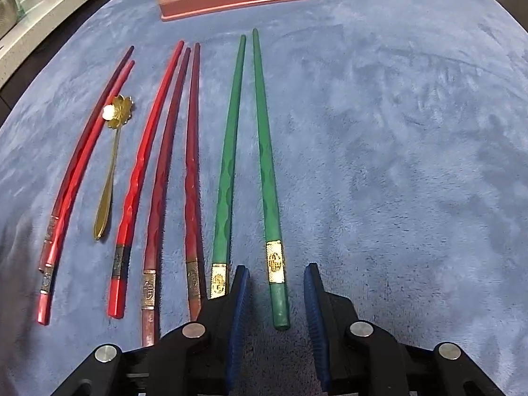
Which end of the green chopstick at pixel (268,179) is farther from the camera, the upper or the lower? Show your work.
Ends: upper (255,28); lower (282,330)
Axis, lower to upper (right, down, forward): x=-0.07, y=-0.86, z=0.51
Result: the upper end
